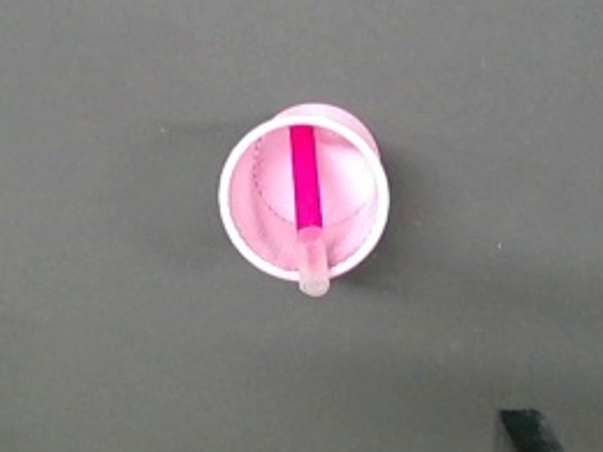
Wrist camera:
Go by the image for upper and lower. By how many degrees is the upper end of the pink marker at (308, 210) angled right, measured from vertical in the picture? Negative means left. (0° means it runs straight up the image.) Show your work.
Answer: Ends: upper (301, 125); lower (314, 296)
Result: -4
